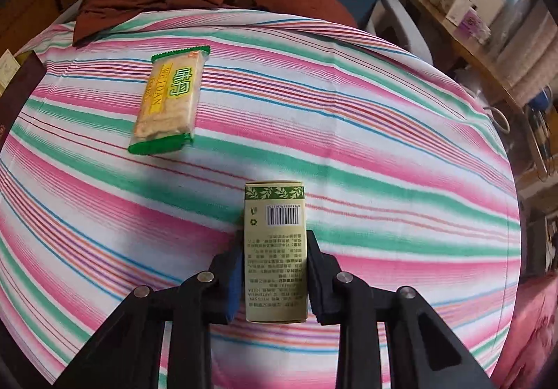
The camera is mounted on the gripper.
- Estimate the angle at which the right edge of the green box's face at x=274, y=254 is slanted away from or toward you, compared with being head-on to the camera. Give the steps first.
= Normal (right, down, forward): x=-0.01, y=-0.24, z=-0.97
Result: Toward by 1 degree.
